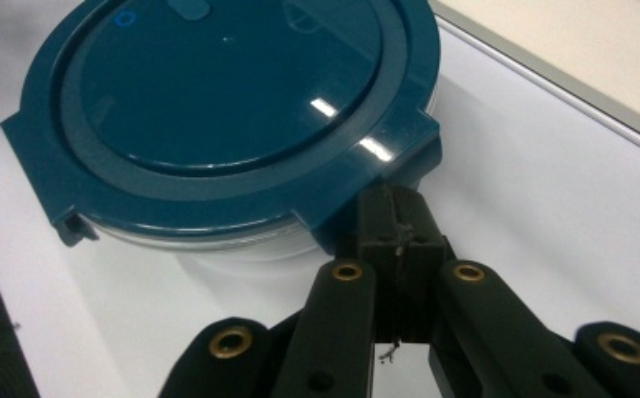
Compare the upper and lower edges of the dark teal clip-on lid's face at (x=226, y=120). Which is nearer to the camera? the lower edge
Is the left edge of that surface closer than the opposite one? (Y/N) N
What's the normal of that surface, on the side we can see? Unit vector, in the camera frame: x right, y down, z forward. (-0.12, -0.38, -0.92)
